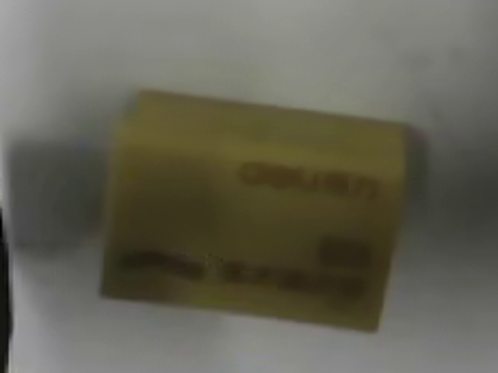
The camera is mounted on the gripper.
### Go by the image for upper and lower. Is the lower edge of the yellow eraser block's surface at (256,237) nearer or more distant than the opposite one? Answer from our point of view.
more distant

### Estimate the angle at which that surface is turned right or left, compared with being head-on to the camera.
5 deg left

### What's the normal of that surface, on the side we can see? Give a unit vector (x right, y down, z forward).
[-0.08, 0.43, -0.90]

